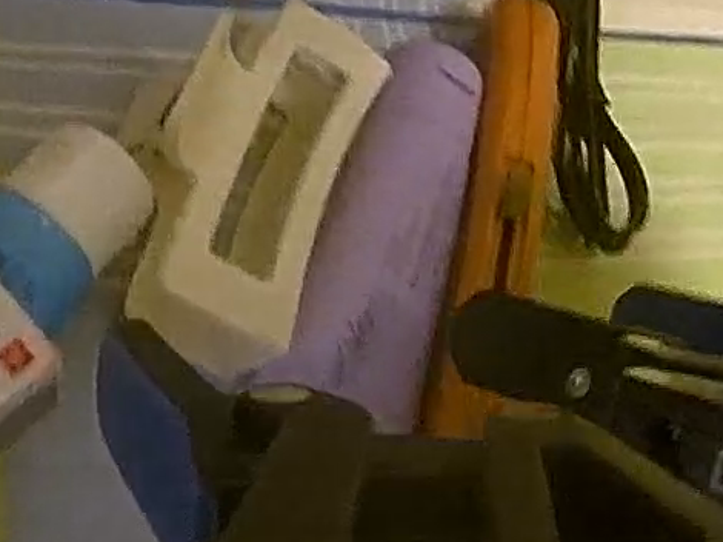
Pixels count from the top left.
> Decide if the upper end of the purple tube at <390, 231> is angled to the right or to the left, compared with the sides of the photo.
Right.
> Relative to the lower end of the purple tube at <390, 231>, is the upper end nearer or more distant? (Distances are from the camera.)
More distant.
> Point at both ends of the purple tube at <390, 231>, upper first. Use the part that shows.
<428, 39> and <341, 420>
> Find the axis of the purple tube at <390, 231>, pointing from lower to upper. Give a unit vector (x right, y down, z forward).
x=0.22, y=-0.90, z=0.38
